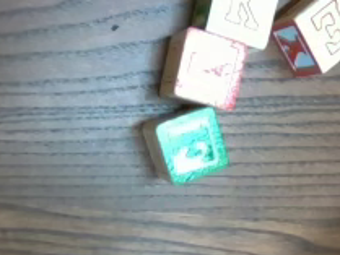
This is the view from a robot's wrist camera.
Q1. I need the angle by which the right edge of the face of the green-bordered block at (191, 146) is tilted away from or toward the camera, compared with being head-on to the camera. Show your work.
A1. Normal (right, down, forward): [0.22, 0.04, -0.97]
Result: Away by 15 degrees

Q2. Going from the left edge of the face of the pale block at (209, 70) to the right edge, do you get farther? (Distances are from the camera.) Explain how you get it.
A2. Normal (right, down, forward): [0.25, 0.02, -0.97]
Result: Yes

